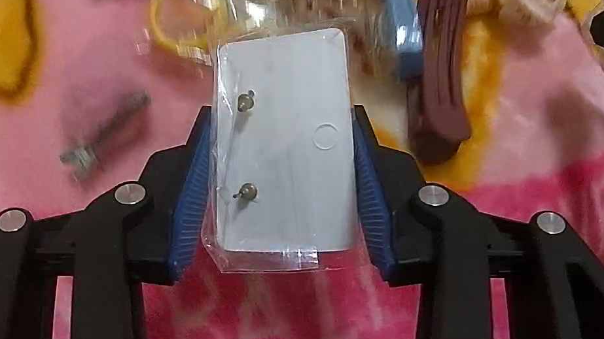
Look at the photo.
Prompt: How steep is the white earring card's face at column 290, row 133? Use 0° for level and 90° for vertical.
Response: 10°

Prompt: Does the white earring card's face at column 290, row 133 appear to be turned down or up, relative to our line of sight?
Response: up

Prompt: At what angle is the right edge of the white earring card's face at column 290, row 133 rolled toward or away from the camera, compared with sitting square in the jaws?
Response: toward the camera by 1°

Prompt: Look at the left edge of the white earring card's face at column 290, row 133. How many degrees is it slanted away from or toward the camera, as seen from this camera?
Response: toward the camera by 2°

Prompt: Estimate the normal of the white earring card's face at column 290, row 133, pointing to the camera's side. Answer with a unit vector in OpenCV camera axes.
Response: x=0.05, y=-0.22, z=-0.97

